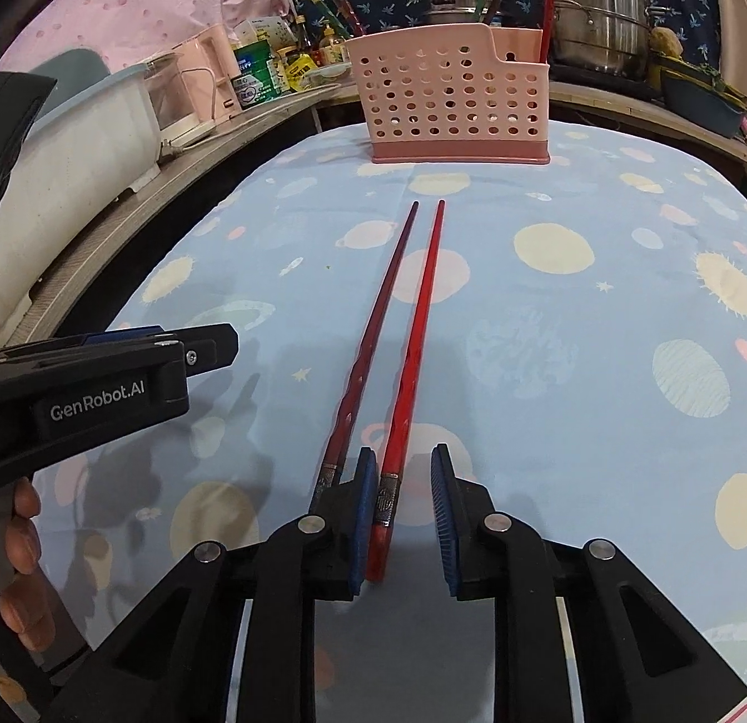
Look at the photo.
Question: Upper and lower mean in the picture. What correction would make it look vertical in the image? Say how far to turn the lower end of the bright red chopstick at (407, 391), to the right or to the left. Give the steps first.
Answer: Ends: lower (371, 581); upper (441, 200)
Result: Turn it right by 10°.

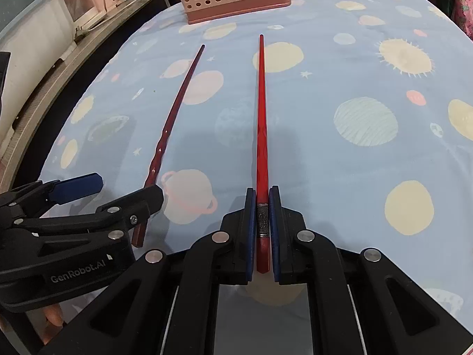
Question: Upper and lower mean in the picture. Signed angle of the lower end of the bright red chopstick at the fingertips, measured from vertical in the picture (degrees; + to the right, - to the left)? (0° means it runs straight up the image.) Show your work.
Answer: Ends: lower (263, 273); upper (261, 34)
Result: 0

